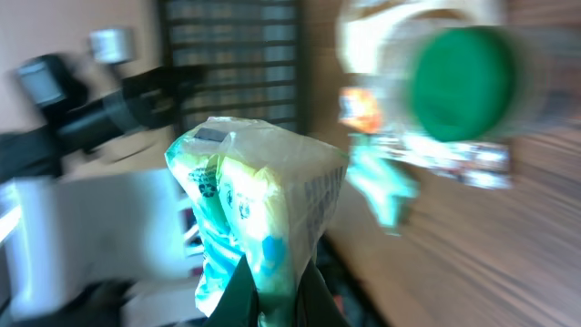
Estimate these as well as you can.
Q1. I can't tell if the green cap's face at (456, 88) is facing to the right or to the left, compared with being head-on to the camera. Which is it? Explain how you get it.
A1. Normal (right, down, forward): (-0.95, 0.13, -0.28)
Result: left

